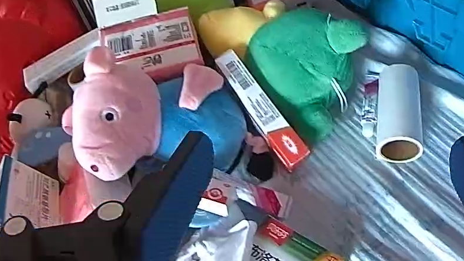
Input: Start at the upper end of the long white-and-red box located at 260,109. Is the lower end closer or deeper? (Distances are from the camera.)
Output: closer
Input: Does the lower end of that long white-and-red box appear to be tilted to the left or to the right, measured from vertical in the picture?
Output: to the right
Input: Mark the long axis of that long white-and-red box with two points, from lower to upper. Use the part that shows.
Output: 299,163 and 223,53
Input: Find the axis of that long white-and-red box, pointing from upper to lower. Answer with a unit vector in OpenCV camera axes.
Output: [0.52, 0.81, -0.29]
